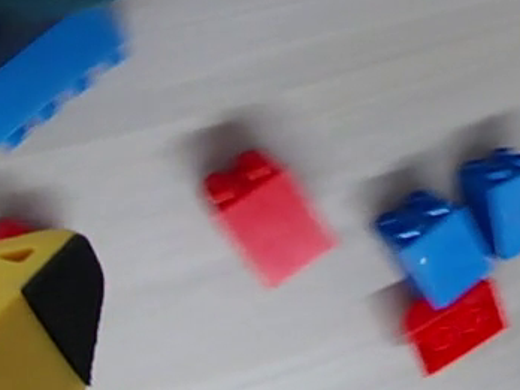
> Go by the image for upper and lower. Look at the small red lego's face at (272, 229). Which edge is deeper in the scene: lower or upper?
Lower.
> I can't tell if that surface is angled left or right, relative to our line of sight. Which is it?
Right.
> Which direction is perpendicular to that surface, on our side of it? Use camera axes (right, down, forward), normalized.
(0.32, 0.26, -0.91)
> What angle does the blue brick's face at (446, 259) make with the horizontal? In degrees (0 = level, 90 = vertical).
1°.
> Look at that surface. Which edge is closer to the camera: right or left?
Left.
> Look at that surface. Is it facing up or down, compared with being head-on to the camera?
Down.
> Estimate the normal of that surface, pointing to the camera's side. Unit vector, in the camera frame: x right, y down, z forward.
(0.27, 0.29, -0.92)
